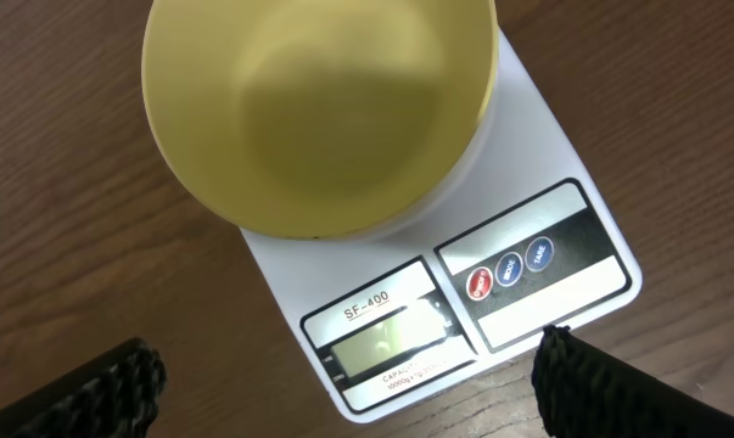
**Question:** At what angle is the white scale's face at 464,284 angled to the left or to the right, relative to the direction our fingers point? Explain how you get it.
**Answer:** Normal (right, down, forward): x=-0.10, y=0.08, z=-0.99
Fingers: x=-0.04, y=-0.44, z=0.90
Result: 9 degrees to the left

